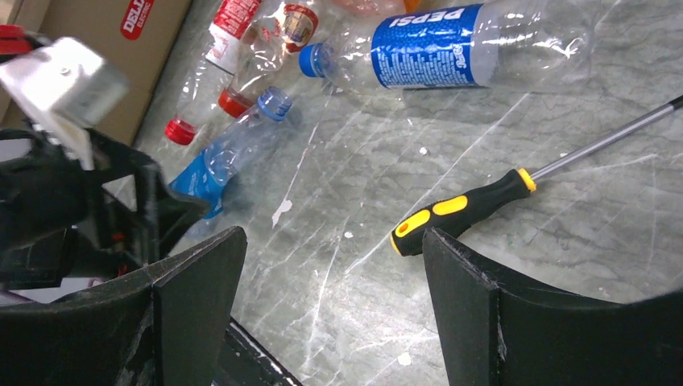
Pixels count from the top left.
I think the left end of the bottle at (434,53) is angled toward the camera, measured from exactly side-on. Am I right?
no
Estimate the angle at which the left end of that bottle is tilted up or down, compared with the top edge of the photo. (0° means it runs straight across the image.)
down by 3 deg
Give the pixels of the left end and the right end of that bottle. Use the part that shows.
(299,61) and (595,44)
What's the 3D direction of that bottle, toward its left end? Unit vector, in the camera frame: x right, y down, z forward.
[-0.76, -0.19, 0.62]
